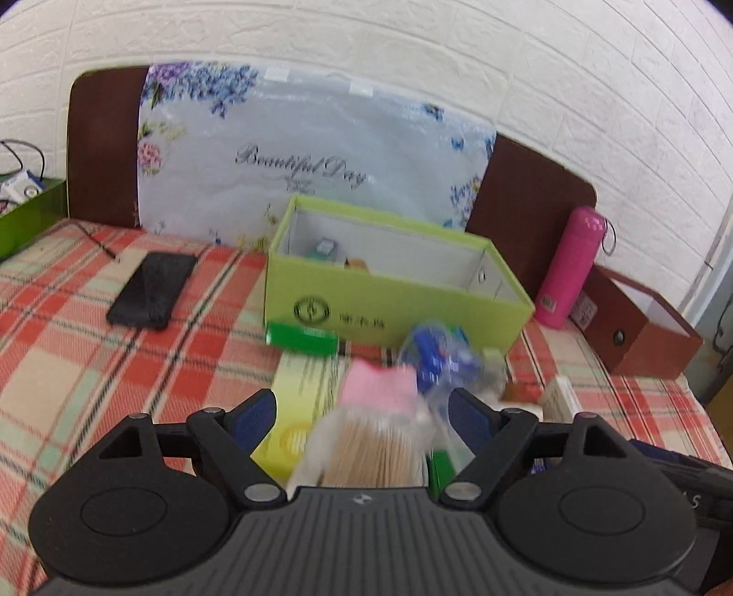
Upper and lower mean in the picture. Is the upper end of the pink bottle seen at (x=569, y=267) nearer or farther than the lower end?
Nearer
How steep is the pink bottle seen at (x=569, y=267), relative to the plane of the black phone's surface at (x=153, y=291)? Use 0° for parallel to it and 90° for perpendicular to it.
83°
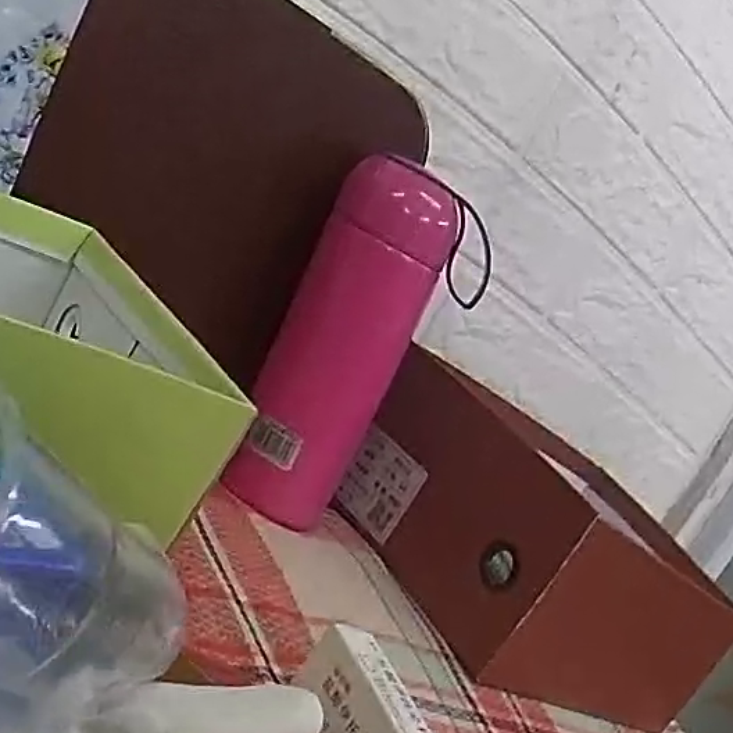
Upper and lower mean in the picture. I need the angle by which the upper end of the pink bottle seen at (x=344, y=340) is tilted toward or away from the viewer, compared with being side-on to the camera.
Toward by 5°
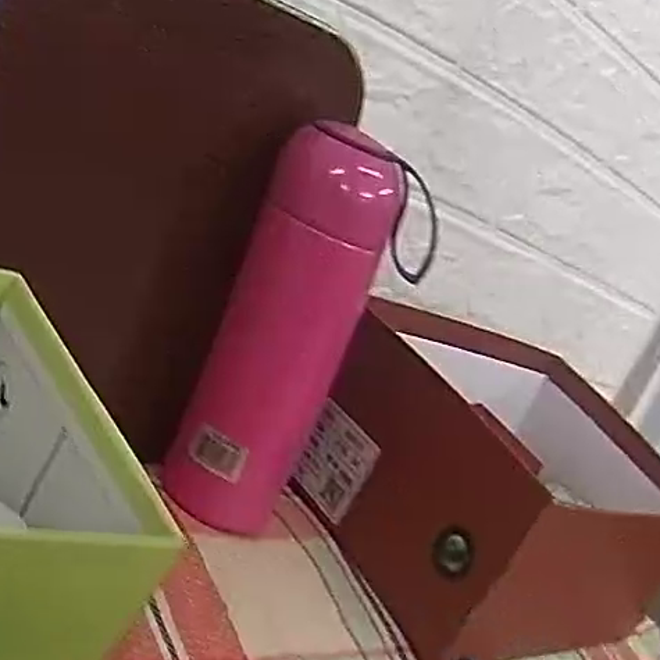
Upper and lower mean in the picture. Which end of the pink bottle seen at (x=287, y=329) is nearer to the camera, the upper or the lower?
Upper
